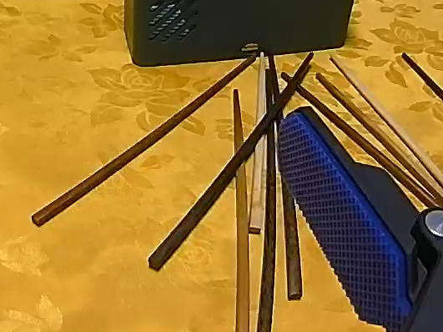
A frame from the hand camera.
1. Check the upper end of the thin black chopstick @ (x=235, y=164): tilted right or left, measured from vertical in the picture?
right
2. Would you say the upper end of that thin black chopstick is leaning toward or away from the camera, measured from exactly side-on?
away
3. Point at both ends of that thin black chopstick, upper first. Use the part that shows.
(x=313, y=54) and (x=149, y=266)
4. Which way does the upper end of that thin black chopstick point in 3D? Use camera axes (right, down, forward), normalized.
[0.48, -0.60, 0.64]
